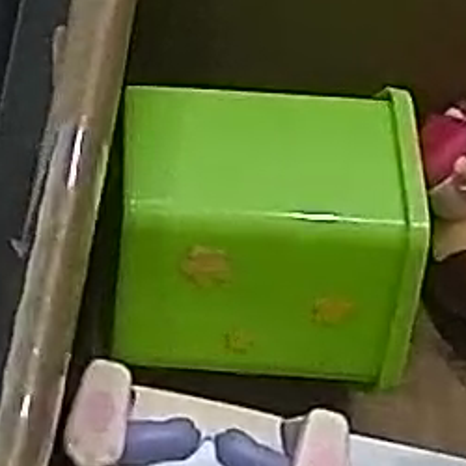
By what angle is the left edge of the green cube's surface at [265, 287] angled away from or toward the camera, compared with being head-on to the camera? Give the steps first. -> Normal (right, down, forward): (0.08, 0.45, -0.89)
Result: toward the camera by 7 degrees
